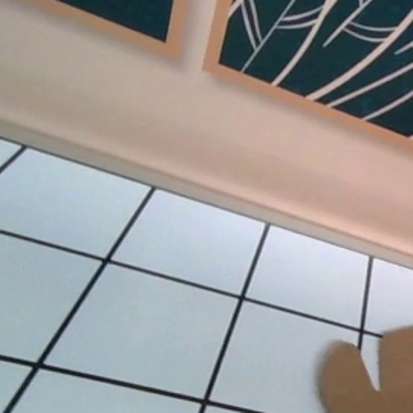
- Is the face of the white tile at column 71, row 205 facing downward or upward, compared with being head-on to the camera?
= Up
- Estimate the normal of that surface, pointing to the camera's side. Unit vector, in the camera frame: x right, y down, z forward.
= (0.18, -0.75, -0.64)
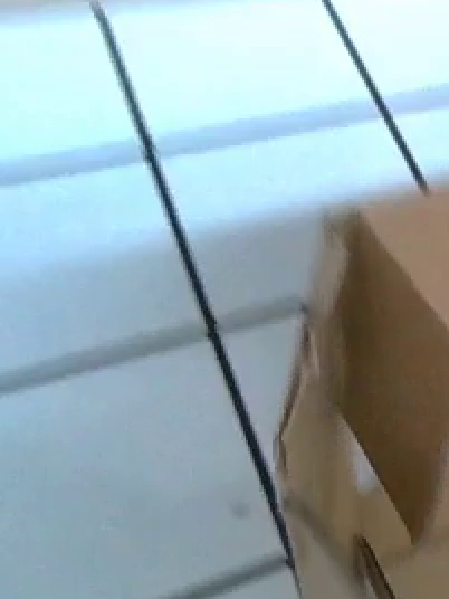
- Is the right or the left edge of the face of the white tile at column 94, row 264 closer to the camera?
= Right
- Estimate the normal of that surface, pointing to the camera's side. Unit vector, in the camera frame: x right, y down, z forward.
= (-0.16, -0.60, -0.78)
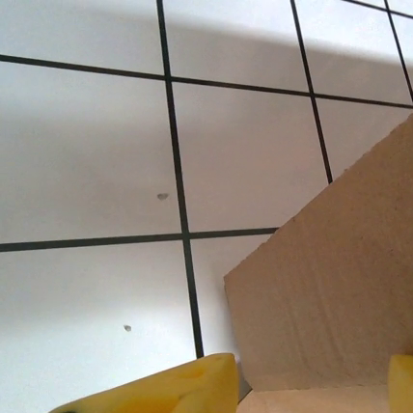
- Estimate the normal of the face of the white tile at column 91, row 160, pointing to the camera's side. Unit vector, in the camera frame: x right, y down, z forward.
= (0.20, -0.35, -0.92)
